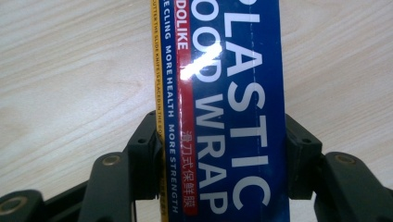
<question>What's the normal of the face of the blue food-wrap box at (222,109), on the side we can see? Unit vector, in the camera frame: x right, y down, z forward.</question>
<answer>[0.11, -0.07, -0.99]</answer>
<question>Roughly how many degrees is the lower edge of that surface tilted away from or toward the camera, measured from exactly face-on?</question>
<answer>Toward by 4°.</answer>
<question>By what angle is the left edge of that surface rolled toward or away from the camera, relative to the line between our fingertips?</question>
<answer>Toward by 6°.</answer>
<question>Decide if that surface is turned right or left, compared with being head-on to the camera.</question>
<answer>Right.</answer>
